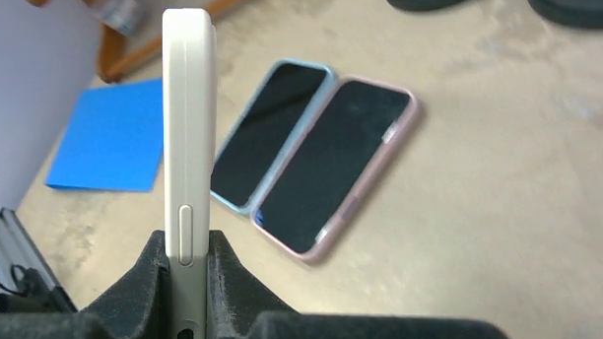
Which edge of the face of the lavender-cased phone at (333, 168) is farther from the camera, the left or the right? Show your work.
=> Normal (right, down, forward): x=-0.48, y=-0.41, z=-0.77
Result: the left edge
